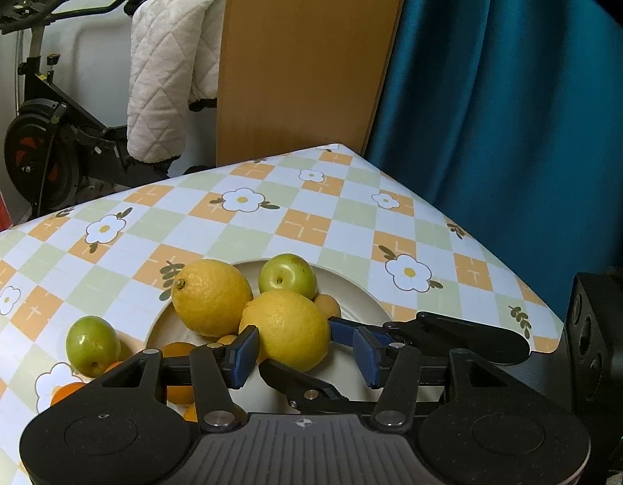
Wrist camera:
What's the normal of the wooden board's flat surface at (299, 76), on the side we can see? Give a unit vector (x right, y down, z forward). (0.08, 0.67, -0.74)
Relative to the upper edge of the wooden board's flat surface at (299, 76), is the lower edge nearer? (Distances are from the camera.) no
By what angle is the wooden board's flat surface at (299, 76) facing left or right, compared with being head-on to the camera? right by 3°
